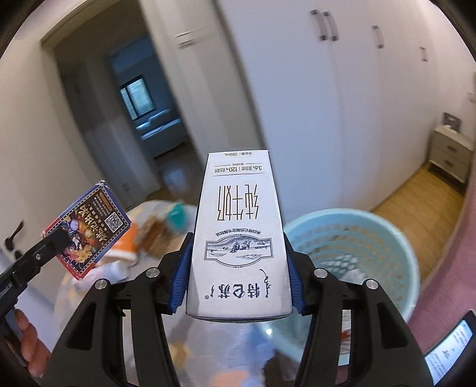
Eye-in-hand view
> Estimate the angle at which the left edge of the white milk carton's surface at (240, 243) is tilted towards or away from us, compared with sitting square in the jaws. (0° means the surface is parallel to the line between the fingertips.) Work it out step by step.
Normal (right, down, forward): (-0.06, -0.61, -0.79)
Line between the fingertips: (1.00, 0.00, 0.00)
Result: 3 degrees away from us
